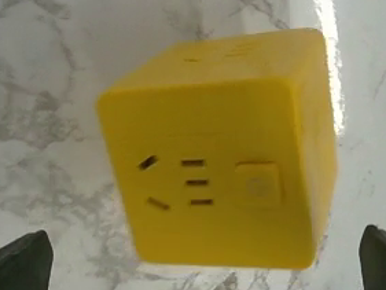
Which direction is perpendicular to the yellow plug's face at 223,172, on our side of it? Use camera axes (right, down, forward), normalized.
(-0.35, 0.39, -0.85)
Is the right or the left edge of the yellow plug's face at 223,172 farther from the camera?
The left edge
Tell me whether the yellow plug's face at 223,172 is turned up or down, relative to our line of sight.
Down
